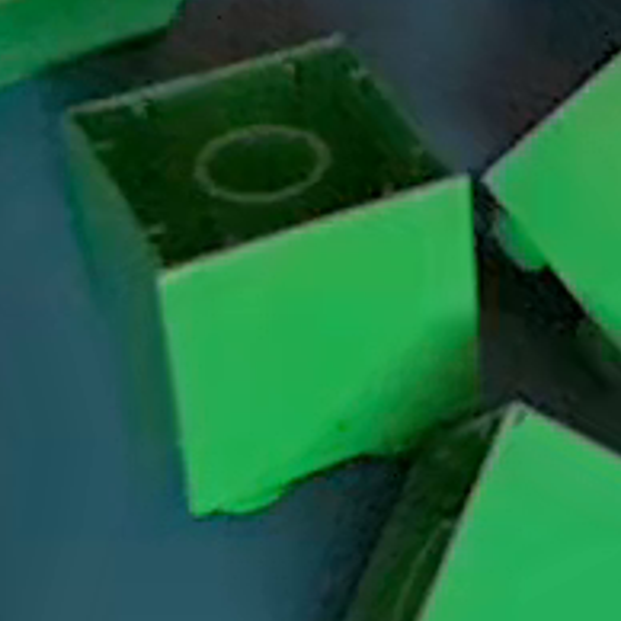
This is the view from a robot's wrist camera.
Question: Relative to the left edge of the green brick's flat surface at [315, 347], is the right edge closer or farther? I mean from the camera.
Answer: farther

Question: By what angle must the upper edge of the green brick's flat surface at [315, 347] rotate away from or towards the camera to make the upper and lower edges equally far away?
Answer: turn it away from the camera by 37°

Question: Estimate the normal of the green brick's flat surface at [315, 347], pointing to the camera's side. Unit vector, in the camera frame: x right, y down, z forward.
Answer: x=0.36, y=0.55, z=-0.75

